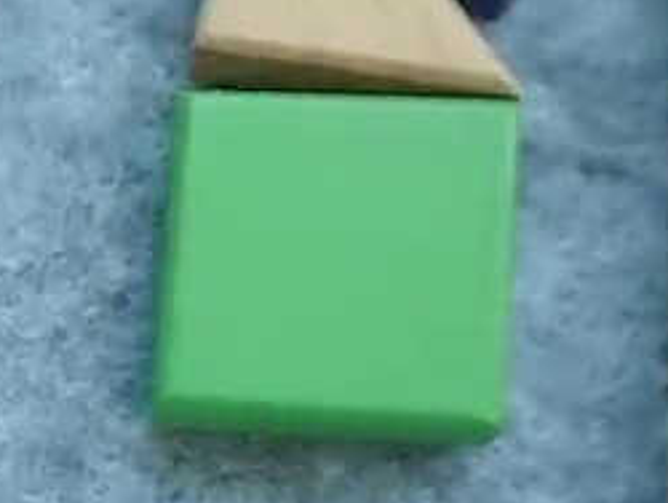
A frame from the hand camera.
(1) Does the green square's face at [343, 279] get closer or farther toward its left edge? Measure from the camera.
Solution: Closer.
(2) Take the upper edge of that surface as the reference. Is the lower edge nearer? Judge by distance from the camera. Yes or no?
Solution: Yes.
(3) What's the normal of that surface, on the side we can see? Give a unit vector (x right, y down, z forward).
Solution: [0.19, -0.37, -0.91]
